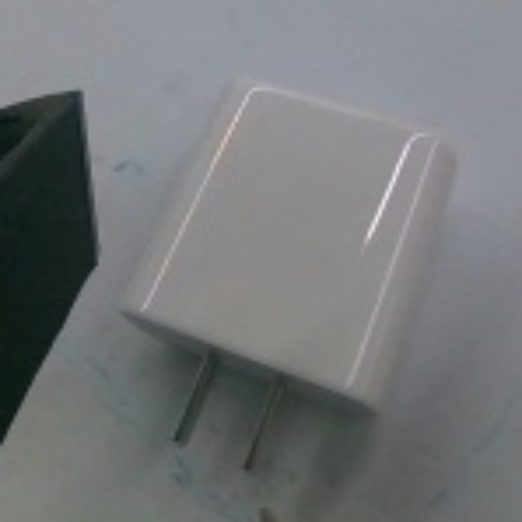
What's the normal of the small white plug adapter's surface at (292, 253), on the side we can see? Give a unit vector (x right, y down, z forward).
[-0.11, -0.26, -0.96]
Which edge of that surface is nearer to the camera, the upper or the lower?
Lower
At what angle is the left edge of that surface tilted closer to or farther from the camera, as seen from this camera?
Farther by 4°
